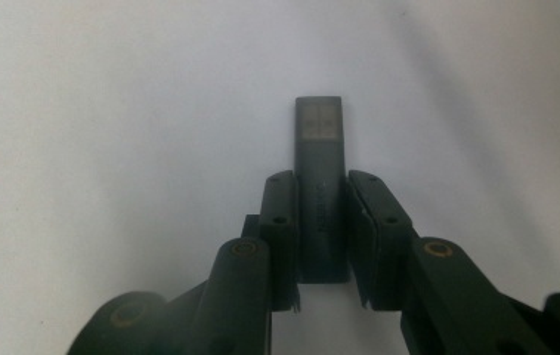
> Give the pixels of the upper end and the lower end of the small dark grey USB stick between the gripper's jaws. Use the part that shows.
(319, 97) and (323, 283)
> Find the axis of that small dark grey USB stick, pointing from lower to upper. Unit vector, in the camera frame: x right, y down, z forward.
(-0.01, -1.00, 0.09)
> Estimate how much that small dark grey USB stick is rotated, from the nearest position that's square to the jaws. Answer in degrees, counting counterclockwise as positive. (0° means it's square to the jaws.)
1
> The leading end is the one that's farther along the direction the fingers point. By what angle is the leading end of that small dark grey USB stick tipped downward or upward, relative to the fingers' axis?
Up by 67°.
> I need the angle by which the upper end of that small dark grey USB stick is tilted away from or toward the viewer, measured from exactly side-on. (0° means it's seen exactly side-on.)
Away by 3°.
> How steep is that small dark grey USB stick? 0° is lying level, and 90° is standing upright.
0°.
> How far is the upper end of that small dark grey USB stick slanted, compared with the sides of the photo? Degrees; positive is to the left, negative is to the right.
1
